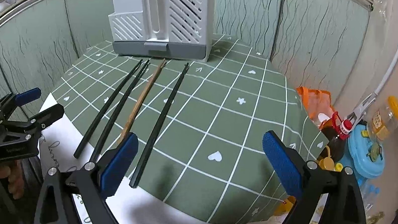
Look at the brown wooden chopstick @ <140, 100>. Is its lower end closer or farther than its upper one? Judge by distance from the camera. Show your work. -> Ends: lower <119, 143>; upper <165, 59>
Axis, upper to lower (right, down, forward): (-0.13, 0.75, -0.65)
Result: Closer
